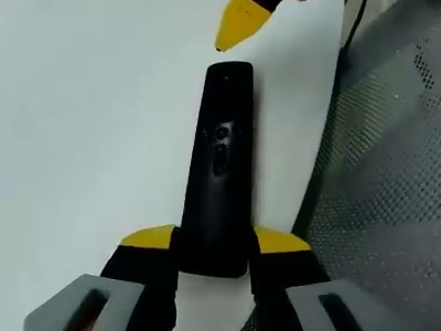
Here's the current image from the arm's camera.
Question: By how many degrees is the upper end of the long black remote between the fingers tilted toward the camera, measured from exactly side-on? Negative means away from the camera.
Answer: -21

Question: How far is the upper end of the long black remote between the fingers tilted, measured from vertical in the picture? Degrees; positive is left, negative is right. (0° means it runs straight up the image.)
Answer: -6

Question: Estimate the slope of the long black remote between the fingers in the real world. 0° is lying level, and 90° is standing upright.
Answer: 4°

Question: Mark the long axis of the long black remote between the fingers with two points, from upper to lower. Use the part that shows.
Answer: <231, 61> and <210, 276>

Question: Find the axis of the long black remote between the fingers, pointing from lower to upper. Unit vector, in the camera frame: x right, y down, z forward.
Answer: (0.09, -0.95, 0.30)

